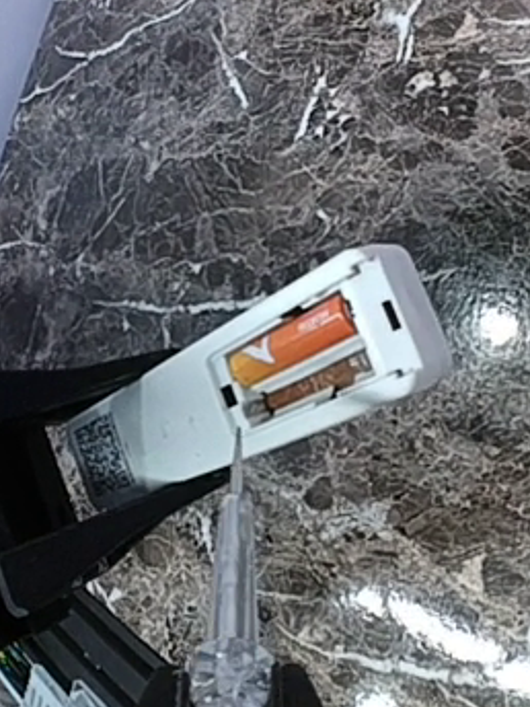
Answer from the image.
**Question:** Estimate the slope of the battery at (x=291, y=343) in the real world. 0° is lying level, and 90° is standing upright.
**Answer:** 7°

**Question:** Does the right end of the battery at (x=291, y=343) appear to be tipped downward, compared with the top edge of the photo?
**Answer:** nope

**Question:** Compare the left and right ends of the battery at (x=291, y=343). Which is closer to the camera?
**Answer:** the right end

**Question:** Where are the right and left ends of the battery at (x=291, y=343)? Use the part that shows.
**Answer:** (x=350, y=311) and (x=232, y=375)

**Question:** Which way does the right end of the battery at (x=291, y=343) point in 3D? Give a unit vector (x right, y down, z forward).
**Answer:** (0.63, -0.34, -0.70)

